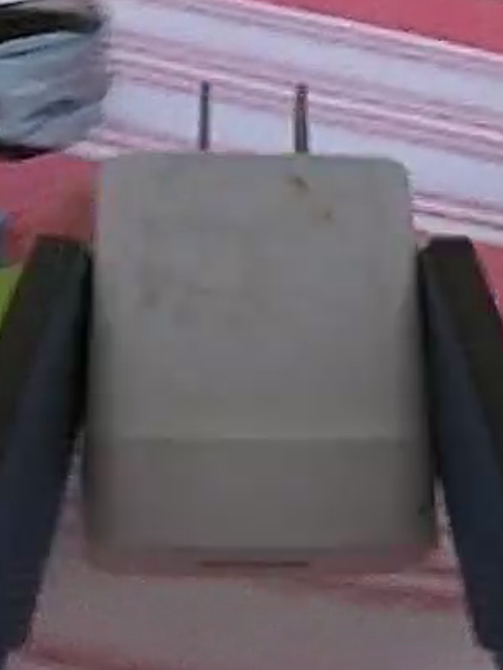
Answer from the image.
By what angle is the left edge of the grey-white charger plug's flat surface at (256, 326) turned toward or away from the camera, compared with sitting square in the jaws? 1 deg toward the camera
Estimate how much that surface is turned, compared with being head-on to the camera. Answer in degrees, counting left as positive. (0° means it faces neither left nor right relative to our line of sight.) -2
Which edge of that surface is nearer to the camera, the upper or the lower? the lower edge
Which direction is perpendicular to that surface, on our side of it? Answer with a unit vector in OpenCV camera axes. x=0.03, y=-0.35, z=-0.93
